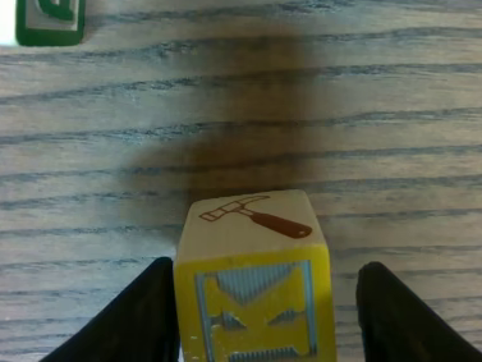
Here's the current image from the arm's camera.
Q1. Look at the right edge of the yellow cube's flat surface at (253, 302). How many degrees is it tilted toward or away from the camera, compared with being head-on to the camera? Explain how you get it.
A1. Normal (right, down, forward): x=-0.03, y=0.20, z=-0.98
Result: 0°

